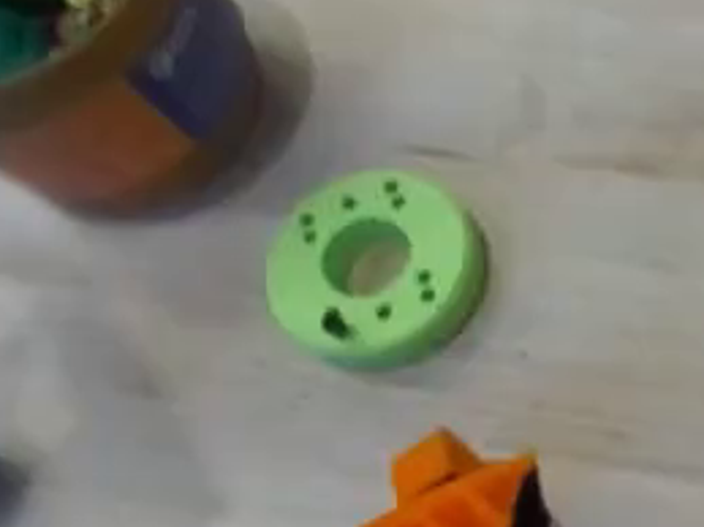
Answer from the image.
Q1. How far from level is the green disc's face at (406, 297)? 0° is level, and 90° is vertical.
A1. 0 degrees

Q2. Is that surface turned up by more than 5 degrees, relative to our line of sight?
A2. Yes

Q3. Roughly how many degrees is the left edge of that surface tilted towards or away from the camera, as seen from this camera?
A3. 25 degrees away

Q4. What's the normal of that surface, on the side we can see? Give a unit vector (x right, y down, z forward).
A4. [-0.42, -0.47, -0.78]

